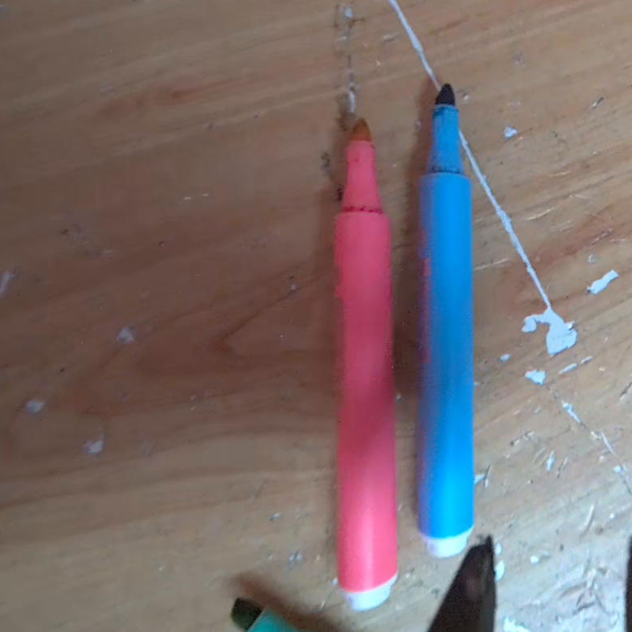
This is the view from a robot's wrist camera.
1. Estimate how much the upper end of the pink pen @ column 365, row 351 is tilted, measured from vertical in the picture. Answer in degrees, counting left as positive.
1
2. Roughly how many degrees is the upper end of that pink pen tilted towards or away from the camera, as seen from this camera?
4° towards
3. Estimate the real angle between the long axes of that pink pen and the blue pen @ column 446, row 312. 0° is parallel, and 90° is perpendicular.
2°
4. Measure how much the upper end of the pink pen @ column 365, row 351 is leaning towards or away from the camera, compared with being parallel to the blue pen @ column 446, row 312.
0°
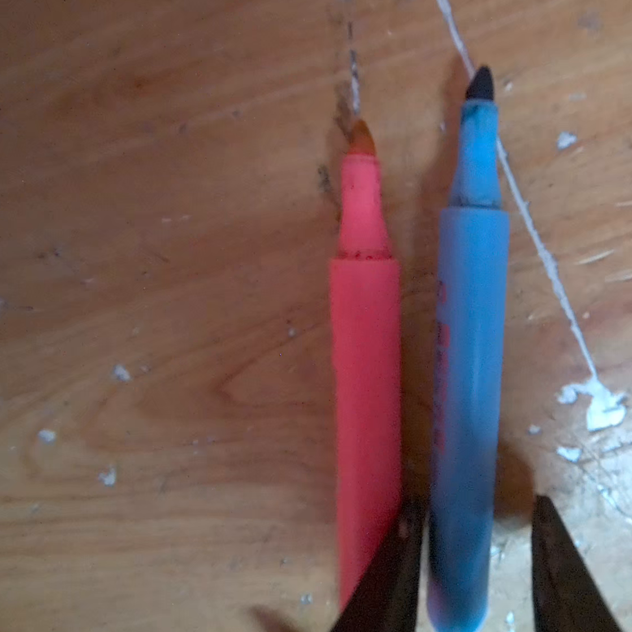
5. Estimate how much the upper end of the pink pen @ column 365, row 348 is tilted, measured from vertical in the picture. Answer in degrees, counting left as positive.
1
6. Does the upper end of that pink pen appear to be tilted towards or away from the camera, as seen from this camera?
towards
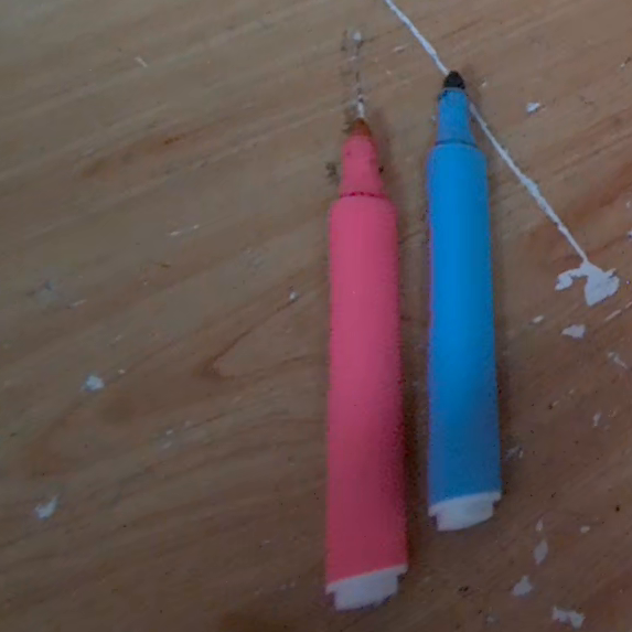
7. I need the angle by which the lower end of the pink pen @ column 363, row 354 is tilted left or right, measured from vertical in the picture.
0°
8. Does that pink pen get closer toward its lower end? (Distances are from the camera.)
yes
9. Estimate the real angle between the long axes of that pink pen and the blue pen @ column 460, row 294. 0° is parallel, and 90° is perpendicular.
2°
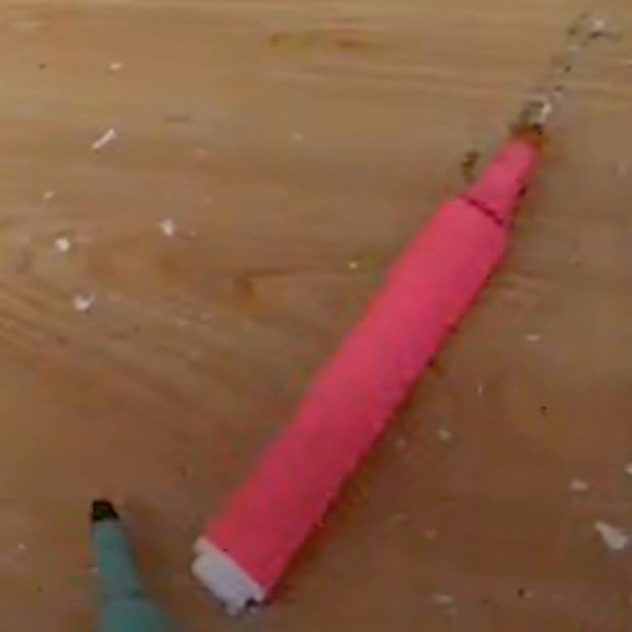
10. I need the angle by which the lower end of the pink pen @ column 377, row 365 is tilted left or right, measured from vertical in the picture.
35° left
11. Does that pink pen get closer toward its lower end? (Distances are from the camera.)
yes
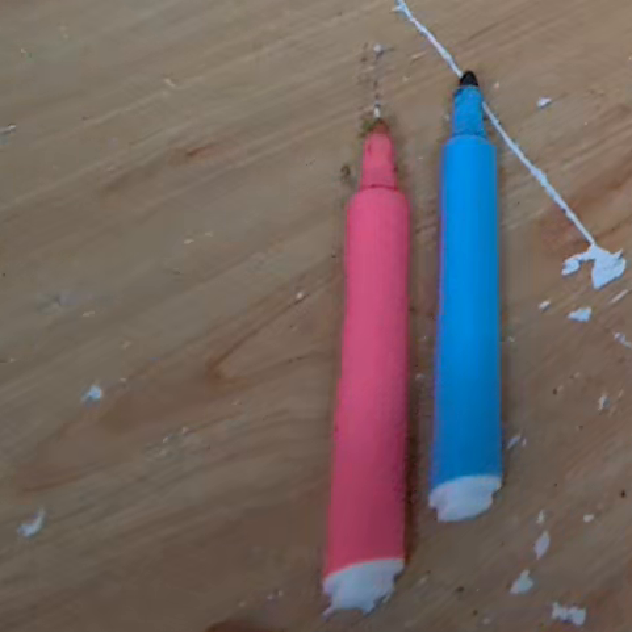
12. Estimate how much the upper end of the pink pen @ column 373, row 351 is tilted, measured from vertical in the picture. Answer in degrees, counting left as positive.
-2
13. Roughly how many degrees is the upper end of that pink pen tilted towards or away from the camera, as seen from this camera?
25° away
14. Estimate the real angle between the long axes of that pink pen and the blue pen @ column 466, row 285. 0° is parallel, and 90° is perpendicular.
1°
